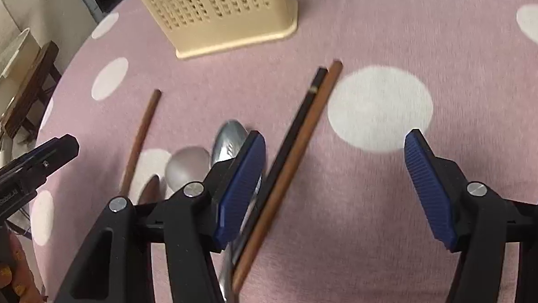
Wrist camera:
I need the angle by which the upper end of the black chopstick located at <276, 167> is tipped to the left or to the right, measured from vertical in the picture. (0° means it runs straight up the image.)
25° to the right

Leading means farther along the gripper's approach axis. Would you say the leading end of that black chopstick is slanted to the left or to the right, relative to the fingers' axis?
to the right

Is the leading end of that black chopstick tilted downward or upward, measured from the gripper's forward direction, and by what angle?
36° upward

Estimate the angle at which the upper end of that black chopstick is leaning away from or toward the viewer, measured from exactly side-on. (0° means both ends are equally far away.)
14° away from the viewer

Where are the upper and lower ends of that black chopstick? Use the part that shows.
<323, 67> and <230, 266>

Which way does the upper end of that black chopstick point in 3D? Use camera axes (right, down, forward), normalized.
x=0.43, y=-0.87, z=0.25

